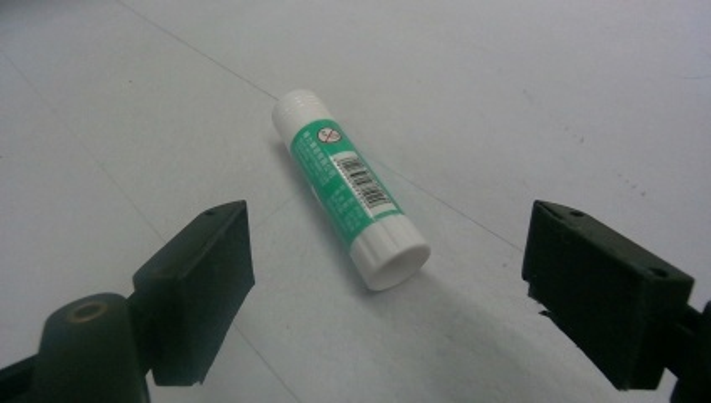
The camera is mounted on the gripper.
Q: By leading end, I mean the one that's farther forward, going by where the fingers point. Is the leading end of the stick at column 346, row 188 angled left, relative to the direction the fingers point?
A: Yes.
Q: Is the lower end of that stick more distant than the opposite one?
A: No.
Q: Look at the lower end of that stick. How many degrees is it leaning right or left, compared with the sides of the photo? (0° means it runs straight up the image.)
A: Right by 33 degrees.
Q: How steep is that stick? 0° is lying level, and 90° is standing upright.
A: 1 degree.
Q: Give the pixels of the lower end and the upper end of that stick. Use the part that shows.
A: column 406, row 279 and column 285, row 94
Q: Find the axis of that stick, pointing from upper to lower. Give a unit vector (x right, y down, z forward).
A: [0.47, 0.71, -0.53]
